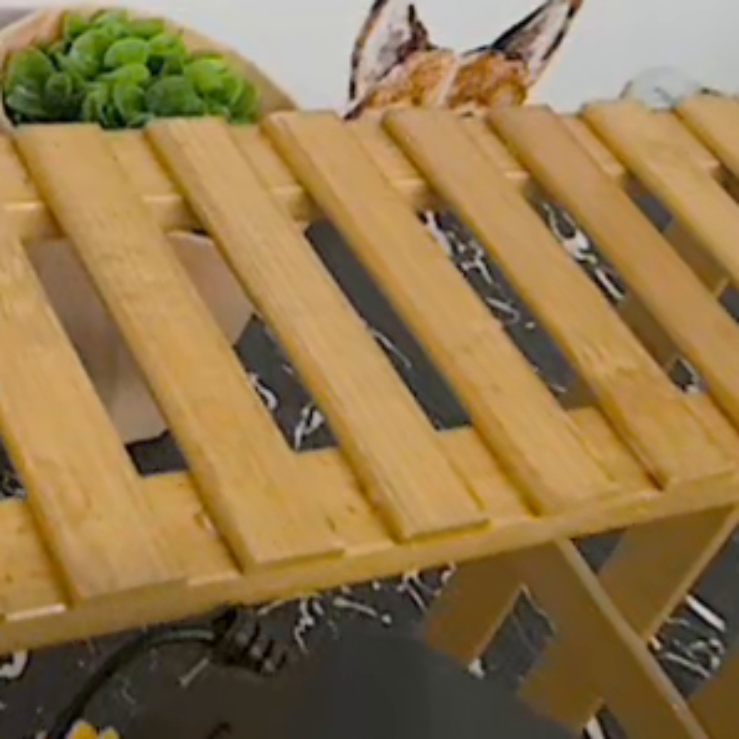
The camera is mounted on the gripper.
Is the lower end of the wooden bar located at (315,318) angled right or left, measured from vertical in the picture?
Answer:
Right
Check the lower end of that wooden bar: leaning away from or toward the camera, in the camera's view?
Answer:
Toward
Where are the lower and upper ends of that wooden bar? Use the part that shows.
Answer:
(447,542) and (190,105)
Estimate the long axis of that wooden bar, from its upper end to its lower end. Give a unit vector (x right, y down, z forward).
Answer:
x=0.45, y=0.72, z=-0.52
